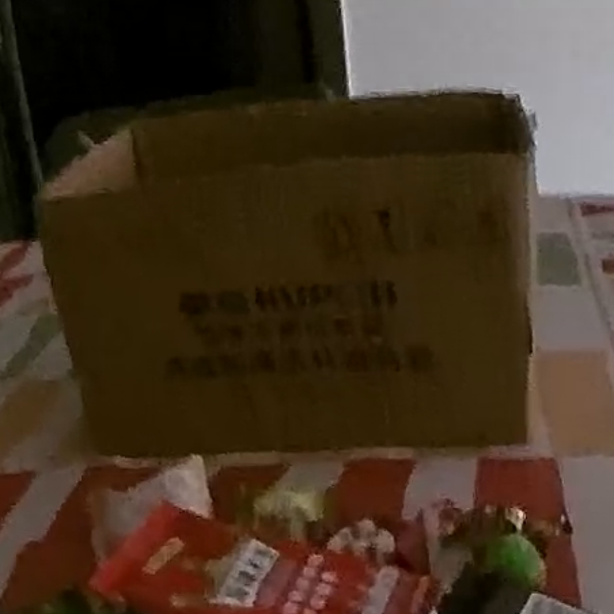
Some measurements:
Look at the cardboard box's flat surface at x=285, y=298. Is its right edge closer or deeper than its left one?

closer

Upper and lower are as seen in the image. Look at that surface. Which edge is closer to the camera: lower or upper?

the upper edge

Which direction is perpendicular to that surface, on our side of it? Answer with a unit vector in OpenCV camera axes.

(-0.16, 0.45, -0.88)

